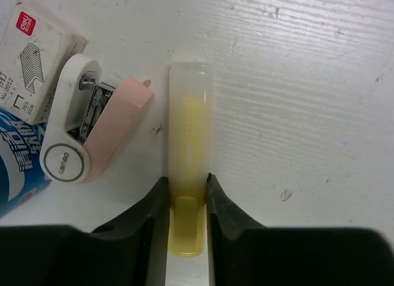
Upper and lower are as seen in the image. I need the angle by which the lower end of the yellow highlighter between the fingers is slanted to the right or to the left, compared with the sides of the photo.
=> 0°
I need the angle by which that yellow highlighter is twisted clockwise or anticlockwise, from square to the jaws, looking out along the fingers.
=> 2° clockwise
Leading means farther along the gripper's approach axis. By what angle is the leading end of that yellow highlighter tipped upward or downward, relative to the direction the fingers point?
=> 49° up
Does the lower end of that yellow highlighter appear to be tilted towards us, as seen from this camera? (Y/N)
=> N
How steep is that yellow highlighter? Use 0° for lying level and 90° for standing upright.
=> 6°
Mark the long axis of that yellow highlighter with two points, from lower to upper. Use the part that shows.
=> [187, 256] and [189, 62]
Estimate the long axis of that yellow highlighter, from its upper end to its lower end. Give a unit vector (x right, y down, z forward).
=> [-0.01, 0.99, 0.13]
